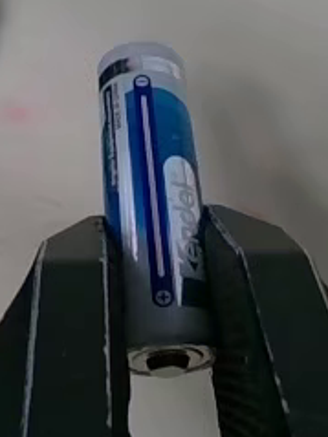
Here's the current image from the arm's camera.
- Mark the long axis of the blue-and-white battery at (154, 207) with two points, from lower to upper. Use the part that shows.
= (176, 374) and (132, 43)
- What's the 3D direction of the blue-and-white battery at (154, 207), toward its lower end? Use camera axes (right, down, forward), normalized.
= (0.11, 0.77, -0.63)
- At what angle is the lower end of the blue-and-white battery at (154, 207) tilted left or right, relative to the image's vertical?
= Right by 8°.
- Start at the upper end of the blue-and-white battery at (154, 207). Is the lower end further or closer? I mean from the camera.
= Closer.
